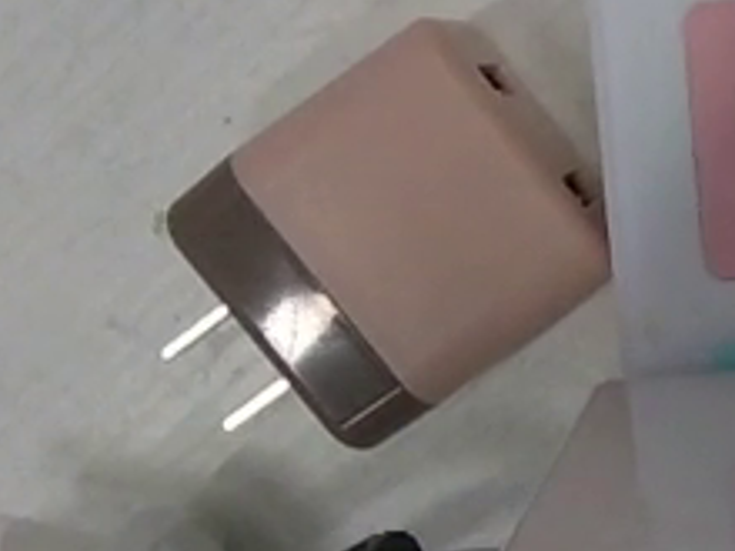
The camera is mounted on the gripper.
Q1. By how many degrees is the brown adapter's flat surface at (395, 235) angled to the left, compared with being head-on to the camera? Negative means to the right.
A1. 16

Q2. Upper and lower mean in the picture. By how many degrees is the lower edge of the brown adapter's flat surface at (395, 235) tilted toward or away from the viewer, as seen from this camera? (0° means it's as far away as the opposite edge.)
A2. away by 7°

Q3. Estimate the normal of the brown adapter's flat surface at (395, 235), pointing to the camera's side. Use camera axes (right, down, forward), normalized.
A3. (-0.29, 0.15, -0.95)

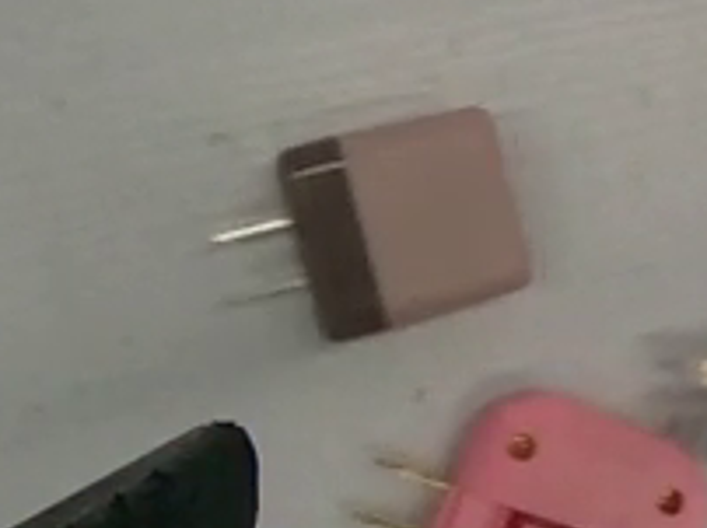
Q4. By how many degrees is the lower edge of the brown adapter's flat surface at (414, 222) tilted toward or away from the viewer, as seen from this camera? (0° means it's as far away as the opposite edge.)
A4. toward by 2°

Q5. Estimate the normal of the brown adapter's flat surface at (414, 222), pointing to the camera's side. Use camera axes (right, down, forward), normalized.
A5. (0.10, 0.00, -0.99)

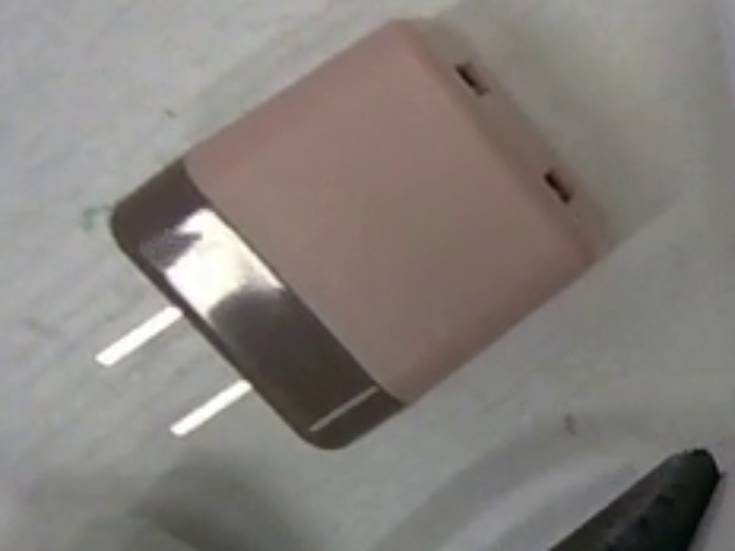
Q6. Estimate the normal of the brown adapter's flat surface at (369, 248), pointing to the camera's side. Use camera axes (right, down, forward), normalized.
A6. (-0.23, 0.18, -0.96)

